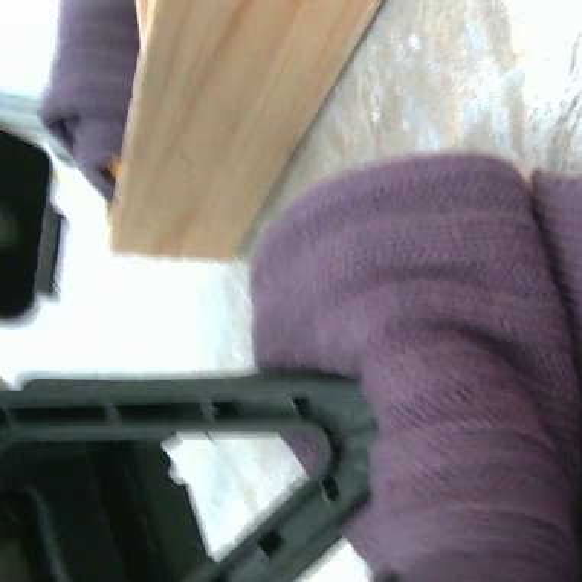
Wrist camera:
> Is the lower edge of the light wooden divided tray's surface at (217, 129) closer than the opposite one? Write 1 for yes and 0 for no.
0
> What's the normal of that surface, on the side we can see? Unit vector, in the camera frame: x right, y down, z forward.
[0.12, 0.92, -0.37]
